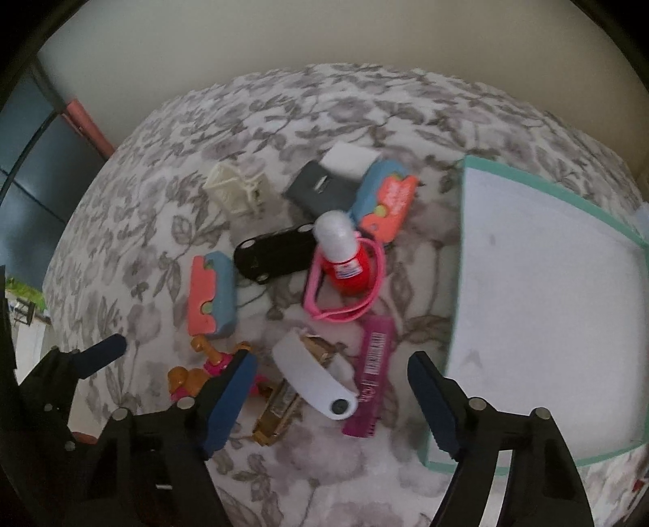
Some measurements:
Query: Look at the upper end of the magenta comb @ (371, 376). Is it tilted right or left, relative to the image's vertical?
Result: Right.
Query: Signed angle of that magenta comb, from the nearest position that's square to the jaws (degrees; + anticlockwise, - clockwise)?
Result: -11
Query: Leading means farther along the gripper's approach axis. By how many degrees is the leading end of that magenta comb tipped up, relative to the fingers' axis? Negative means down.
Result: 55
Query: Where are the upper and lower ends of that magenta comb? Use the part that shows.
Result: (379, 314) and (361, 438)
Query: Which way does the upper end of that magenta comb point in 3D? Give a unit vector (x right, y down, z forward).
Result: x=0.17, y=-0.89, z=0.41
